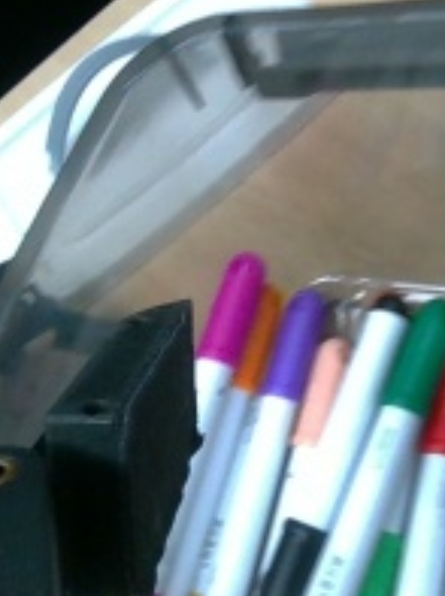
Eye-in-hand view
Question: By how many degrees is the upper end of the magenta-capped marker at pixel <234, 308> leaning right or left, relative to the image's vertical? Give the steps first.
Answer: Ends: upper <253, 254>; lower <215, 363>
Result: 19 degrees right

